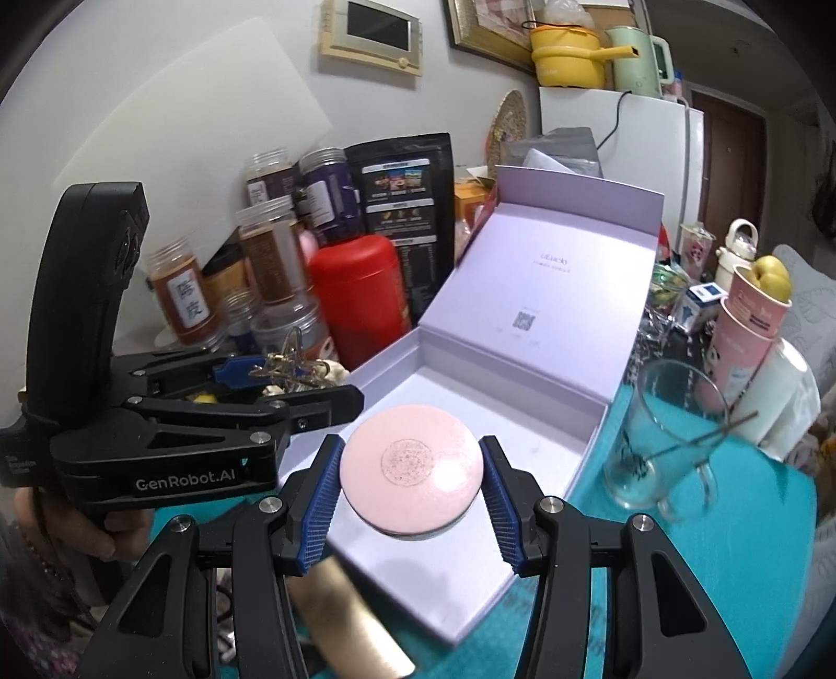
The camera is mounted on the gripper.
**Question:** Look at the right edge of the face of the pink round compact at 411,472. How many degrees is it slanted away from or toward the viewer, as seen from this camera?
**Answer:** 5 deg toward

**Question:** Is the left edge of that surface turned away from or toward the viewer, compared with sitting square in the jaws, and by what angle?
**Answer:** 5 deg away

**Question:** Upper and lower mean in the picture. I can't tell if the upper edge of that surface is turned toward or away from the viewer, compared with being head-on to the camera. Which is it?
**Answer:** away

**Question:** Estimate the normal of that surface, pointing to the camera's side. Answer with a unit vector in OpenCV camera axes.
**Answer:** (-0.06, -0.67, -0.74)

